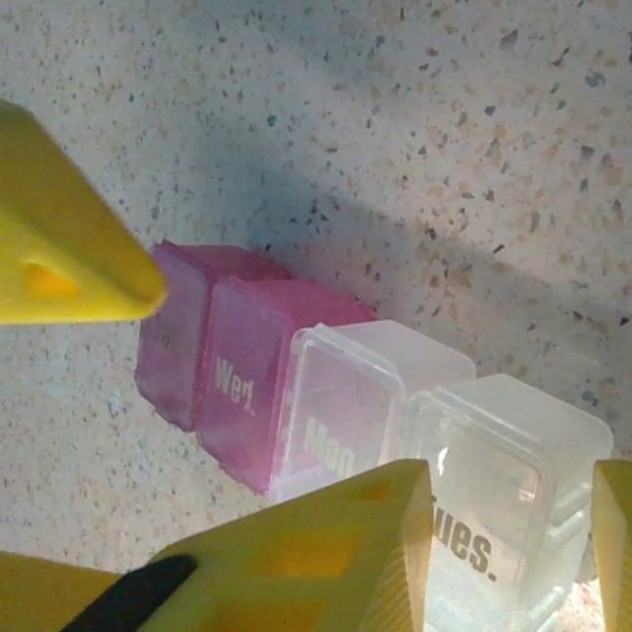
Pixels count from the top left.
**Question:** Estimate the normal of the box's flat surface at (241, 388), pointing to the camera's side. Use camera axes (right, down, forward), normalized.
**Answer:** (-0.78, 0.08, -0.62)

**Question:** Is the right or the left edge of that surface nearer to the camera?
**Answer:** Right

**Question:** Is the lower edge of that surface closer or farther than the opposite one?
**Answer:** Farther

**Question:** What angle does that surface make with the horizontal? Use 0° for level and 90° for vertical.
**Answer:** 1°

